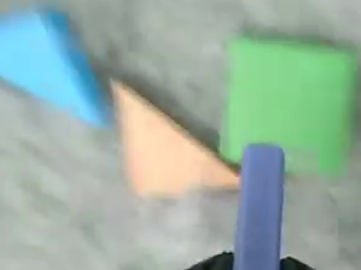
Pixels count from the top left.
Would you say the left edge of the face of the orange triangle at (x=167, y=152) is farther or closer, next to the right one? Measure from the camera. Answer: Farther.
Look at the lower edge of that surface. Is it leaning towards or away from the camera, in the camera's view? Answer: Away from the camera.
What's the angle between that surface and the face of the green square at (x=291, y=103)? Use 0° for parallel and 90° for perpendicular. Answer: 3°.
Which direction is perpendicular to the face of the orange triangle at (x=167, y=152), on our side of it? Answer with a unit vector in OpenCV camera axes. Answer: (-0.18, 0.30, -0.94)
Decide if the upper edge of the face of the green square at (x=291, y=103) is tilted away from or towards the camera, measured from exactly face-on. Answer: Towards the camera.
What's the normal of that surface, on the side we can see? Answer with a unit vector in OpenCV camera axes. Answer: (-0.21, 0.25, -0.94)
